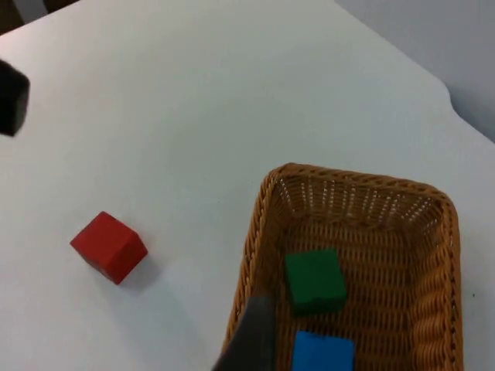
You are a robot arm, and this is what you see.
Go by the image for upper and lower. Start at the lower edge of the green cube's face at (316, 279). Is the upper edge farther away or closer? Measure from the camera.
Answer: farther away
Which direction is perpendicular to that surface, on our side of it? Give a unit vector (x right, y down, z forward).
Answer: x=-0.02, y=-0.54, z=-0.84
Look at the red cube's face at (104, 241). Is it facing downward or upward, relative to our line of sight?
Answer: up
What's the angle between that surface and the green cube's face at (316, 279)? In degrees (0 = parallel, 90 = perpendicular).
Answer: 1 degree
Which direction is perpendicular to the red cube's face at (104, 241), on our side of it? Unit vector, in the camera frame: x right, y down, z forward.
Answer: x=-0.04, y=-0.54, z=-0.84
